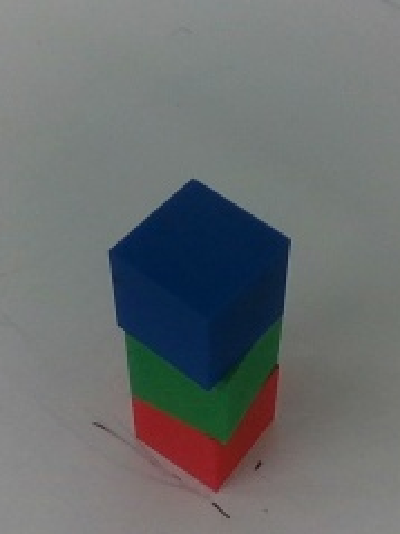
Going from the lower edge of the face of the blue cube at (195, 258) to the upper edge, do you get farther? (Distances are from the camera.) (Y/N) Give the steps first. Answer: Normal (right, down, forward): (0.04, -0.57, -0.82)
Result: Y
